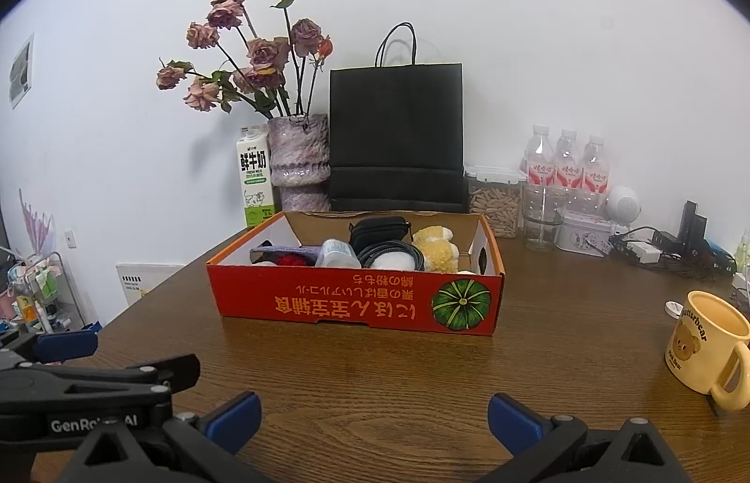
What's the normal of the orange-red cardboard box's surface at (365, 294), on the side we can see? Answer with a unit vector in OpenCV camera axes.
[-0.18, 0.38, -0.91]
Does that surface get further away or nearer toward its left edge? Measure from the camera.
further away
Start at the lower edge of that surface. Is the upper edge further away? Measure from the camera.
no
